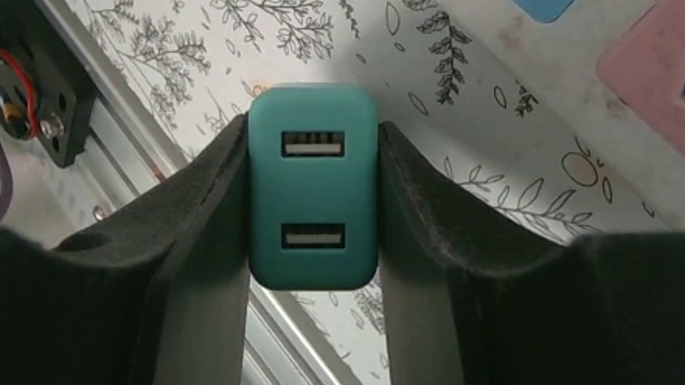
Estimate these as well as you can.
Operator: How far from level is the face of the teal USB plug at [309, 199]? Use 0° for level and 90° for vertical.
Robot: 47°
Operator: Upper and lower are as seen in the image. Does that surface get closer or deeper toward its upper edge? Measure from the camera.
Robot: Closer
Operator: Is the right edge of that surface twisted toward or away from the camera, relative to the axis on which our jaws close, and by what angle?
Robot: 0°
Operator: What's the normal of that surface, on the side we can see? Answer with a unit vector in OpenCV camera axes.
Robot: [0.03, 0.25, -0.97]
